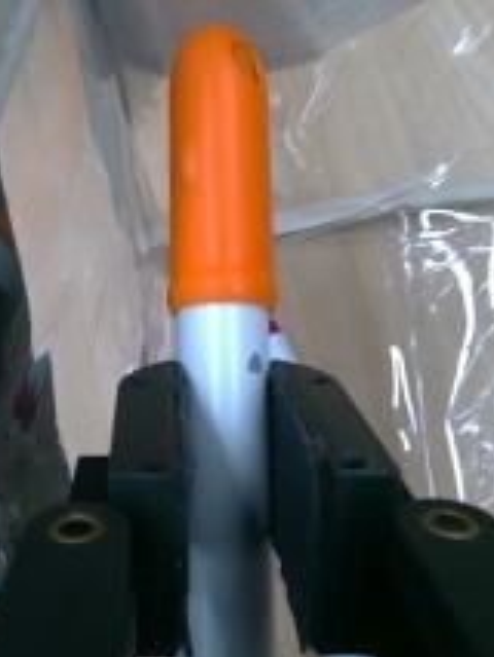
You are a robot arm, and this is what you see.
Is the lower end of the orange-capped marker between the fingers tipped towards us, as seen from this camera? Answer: Yes.
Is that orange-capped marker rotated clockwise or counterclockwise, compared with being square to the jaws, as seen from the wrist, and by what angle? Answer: Counterclockwise by 2 deg.
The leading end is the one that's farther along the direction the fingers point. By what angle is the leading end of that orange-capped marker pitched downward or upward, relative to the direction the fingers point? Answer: Upward by 66 deg.
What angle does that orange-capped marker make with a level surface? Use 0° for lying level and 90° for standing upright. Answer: 3 deg.
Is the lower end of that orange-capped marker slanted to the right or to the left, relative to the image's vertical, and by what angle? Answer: To the right by 2 deg.
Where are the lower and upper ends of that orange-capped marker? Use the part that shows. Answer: (226, 311) and (216, 26)
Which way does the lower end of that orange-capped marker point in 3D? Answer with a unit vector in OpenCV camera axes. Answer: (0.04, 0.99, -0.17)
